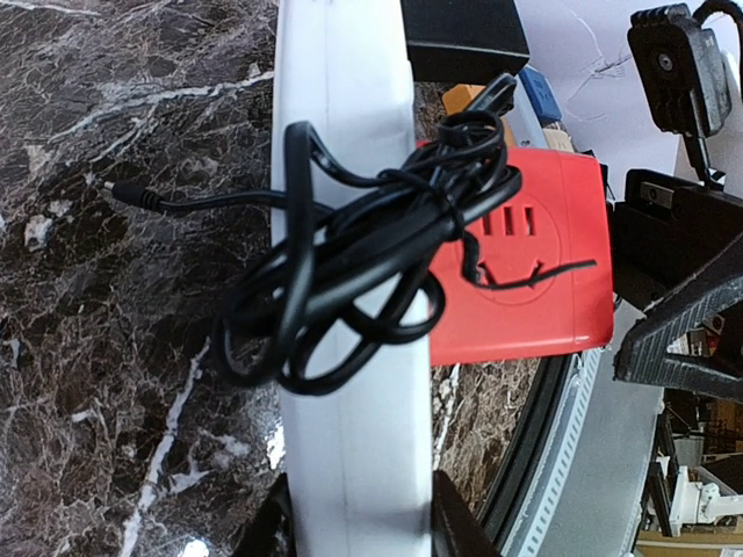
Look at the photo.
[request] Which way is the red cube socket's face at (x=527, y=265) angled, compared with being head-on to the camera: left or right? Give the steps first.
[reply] Normal (right, down, forward): x=0.09, y=-0.06, z=-0.99
Result: right
